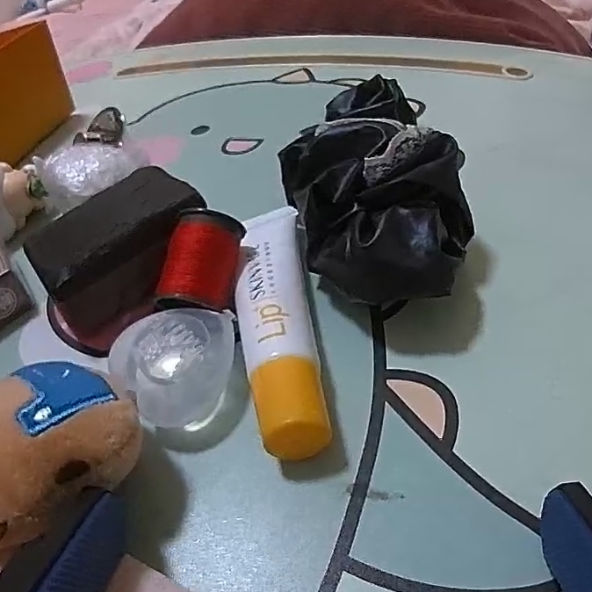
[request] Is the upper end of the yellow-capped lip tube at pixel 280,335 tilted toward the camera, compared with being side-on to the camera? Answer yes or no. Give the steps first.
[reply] Ends: upper 266,208; lower 296,461
Axis, lower to upper (right, down, forward): x=-0.10, y=-0.66, z=0.74
Result: no
